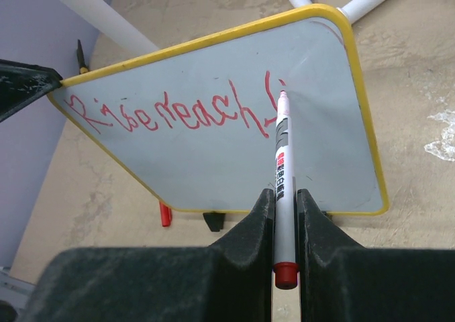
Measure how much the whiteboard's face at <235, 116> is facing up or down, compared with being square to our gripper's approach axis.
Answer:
down by 4 degrees
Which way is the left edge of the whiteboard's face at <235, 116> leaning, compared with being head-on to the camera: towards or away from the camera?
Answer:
away
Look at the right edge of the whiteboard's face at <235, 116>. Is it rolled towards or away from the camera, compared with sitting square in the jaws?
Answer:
towards
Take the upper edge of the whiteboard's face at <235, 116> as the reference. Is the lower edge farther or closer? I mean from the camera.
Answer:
farther
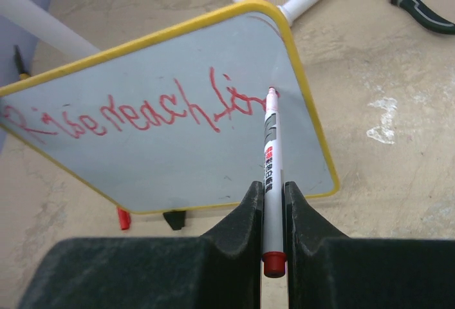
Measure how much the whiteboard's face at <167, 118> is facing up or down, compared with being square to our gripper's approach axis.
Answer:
down by 4 degrees
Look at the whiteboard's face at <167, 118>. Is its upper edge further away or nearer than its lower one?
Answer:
nearer
